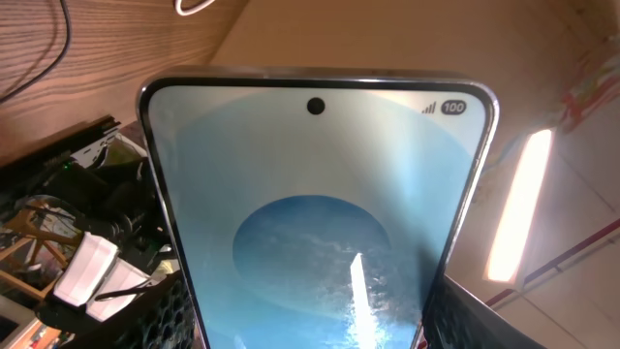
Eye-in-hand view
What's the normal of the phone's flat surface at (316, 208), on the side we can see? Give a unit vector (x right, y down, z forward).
(-0.02, 0.49, -0.87)
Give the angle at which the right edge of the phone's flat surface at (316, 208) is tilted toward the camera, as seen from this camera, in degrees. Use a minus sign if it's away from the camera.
0
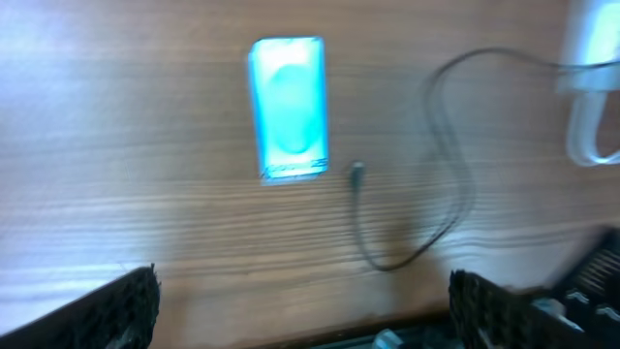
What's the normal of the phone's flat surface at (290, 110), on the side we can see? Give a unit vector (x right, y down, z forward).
(0.20, 0.26, -0.95)
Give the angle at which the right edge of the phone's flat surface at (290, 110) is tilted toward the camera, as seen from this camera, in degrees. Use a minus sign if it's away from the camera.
-8
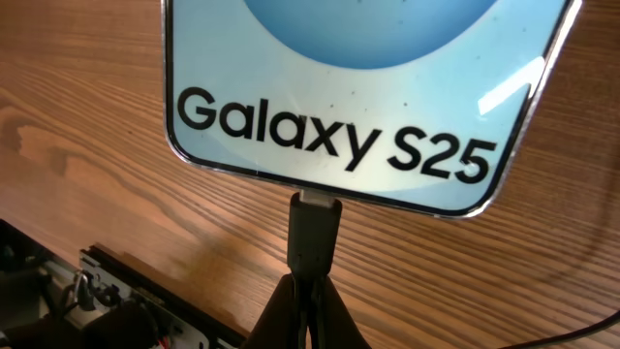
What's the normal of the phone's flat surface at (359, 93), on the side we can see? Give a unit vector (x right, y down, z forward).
(-0.16, 0.32, -0.93)
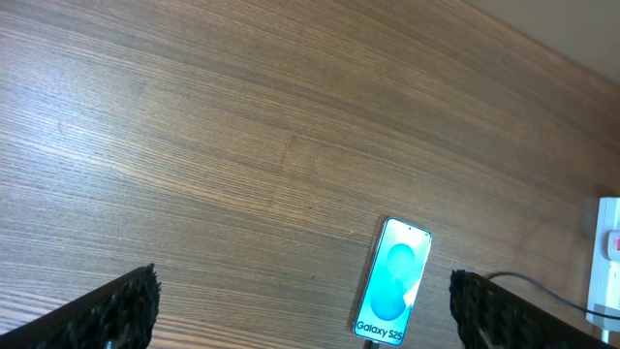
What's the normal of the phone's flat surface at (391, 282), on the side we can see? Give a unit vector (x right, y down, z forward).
(0.27, -0.08, -0.96)
